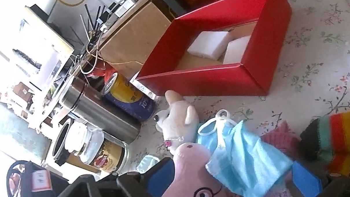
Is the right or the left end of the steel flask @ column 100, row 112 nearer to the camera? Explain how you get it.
Ends: right column 136, row 137; left column 66, row 86
Axis, left to right (right, down, forward): [0.63, 0.57, 0.53]
Result: Left
